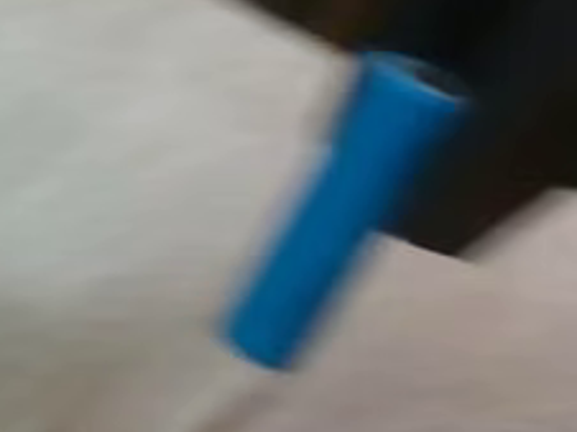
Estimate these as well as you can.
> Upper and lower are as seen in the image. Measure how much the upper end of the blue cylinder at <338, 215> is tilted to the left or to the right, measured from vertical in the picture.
32 degrees right
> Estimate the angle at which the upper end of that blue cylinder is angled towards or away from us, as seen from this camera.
28 degrees towards
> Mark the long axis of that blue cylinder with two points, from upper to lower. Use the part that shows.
<430, 66> and <249, 357>
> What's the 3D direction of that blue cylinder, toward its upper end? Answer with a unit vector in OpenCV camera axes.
x=0.43, y=-0.77, z=-0.48
